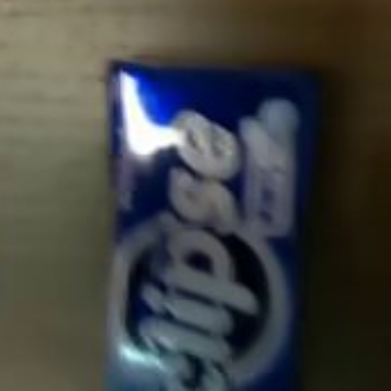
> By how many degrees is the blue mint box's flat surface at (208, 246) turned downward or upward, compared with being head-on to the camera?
13° down
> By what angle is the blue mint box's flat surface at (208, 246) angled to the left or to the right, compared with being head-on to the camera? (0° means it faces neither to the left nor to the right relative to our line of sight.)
6° left
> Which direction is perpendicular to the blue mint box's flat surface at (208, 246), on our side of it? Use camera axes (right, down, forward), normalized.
[-0.12, 0.16, -0.98]
